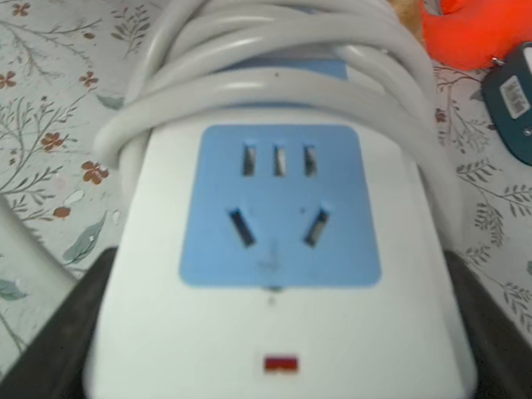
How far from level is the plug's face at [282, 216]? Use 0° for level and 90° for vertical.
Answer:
15°
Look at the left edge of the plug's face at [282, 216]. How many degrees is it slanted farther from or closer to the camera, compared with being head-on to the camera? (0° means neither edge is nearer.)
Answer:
Closer by 3°
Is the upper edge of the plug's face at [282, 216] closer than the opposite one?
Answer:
No
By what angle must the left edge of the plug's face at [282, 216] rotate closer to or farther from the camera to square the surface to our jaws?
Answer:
Turn it farther from the camera by 2°
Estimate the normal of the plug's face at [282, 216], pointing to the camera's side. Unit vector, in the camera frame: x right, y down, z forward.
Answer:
x=0.02, y=-0.52, z=-0.85
